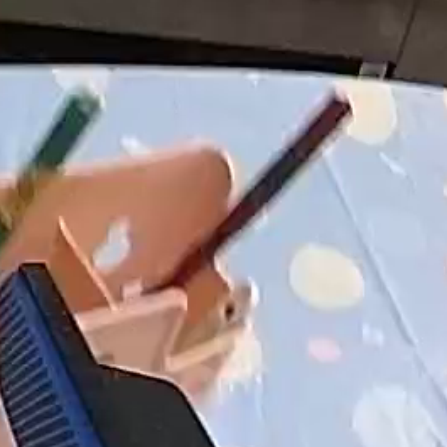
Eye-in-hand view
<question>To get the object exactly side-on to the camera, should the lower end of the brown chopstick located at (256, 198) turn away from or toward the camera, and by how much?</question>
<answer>Turn it 17 degrees toward the camera.</answer>
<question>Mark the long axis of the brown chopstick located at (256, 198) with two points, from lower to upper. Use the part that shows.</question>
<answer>(161, 294) and (347, 99)</answer>
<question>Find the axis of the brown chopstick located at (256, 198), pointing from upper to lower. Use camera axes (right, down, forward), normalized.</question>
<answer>(-0.67, 0.67, 0.32)</answer>
